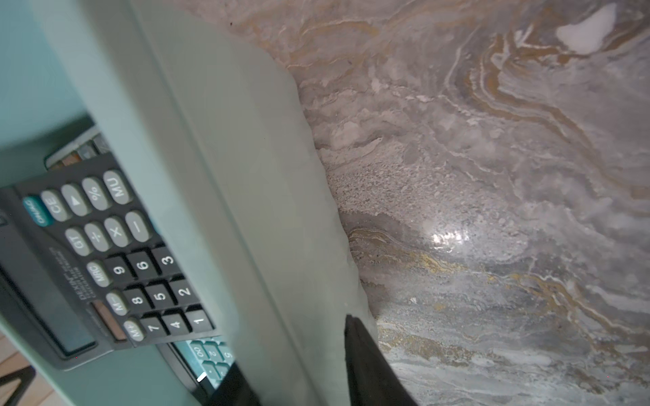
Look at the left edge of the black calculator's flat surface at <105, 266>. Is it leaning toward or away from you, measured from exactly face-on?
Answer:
Away
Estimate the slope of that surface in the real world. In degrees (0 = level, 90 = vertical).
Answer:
13°
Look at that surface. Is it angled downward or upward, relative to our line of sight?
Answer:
Down
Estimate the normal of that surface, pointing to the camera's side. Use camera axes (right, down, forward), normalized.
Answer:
[-0.08, 0.31, -0.95]
